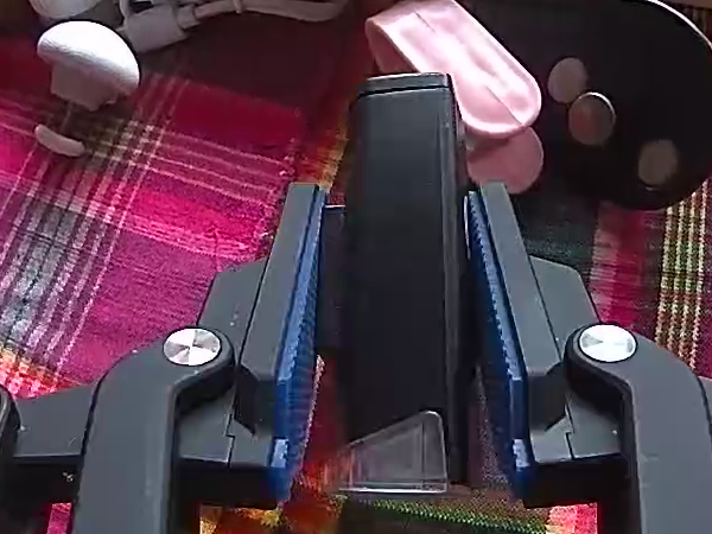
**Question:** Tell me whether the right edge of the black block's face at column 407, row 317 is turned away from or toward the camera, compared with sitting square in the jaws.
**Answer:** Toward the camera

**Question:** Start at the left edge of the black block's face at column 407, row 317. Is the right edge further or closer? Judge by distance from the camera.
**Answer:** Closer

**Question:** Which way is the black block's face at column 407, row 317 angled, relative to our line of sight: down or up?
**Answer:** Up

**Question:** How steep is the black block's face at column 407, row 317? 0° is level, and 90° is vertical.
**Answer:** 11 deg

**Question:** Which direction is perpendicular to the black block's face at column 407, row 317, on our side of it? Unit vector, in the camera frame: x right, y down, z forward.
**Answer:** (-0.22, -0.22, -0.95)

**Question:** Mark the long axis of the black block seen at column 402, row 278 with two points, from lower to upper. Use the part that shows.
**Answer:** column 398, row 481 and column 404, row 73

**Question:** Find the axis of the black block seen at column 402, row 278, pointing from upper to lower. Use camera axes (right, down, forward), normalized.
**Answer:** (-0.04, 0.97, -0.24)

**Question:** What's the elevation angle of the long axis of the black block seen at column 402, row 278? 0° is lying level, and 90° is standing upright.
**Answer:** 7 deg

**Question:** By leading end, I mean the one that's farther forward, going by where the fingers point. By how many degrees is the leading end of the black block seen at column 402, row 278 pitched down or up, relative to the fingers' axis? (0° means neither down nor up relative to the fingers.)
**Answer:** Up by 42 deg

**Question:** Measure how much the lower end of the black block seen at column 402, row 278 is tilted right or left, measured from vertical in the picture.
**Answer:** Left by 1 deg

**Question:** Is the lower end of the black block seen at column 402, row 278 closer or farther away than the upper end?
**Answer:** Closer

